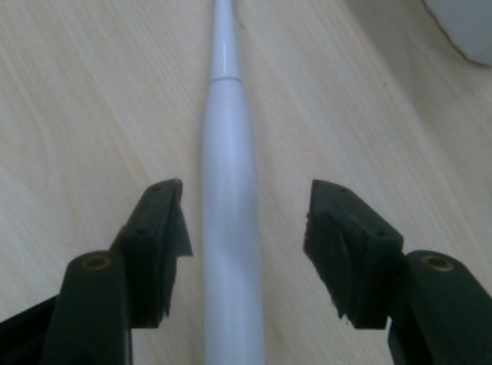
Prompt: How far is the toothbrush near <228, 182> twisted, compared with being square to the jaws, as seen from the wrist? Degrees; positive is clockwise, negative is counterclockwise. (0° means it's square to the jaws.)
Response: -2

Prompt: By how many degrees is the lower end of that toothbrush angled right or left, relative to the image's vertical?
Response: 2 deg right.

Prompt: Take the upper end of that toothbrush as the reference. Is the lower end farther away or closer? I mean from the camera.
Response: Closer.

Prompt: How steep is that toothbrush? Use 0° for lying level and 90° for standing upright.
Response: 5 deg.

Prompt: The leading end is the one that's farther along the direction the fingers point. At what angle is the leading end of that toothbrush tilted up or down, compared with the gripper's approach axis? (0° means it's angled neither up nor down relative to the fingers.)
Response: 61 deg up.

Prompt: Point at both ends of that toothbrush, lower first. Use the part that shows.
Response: <234, 364> and <223, 0>

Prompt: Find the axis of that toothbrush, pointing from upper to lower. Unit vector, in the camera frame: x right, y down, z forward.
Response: [0.04, 0.98, -0.19]

